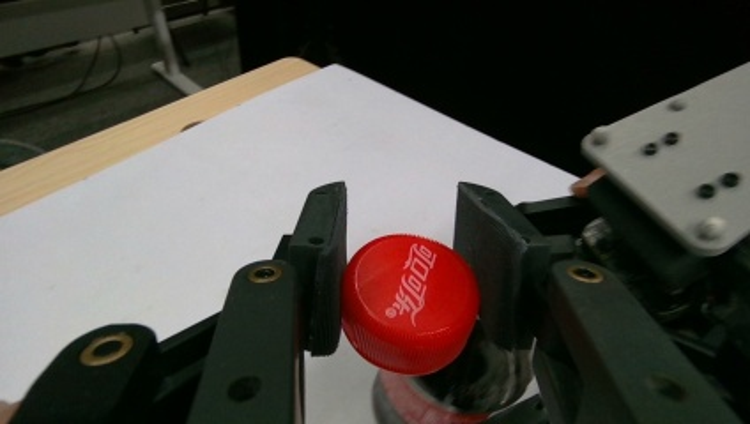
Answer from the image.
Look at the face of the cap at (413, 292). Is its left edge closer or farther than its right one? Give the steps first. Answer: Normal (right, down, forward): [0.09, -0.64, -0.76]
Result: closer
